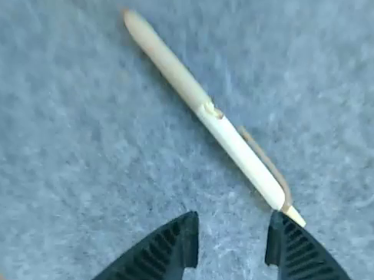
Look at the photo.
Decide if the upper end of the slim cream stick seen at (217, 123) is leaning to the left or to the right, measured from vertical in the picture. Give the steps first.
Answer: Ends: upper (125, 11); lower (302, 227)
Result: left
